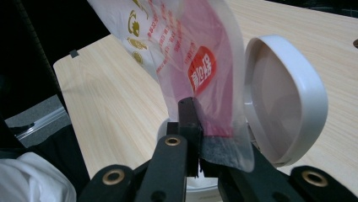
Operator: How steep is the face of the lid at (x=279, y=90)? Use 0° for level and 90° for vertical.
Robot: 89 degrees
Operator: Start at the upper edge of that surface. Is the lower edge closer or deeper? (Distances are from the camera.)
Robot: deeper
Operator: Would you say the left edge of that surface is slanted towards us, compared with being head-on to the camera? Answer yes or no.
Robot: no
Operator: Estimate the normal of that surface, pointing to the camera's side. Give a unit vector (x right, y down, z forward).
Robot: x=-0.98, y=0.18, z=0.08
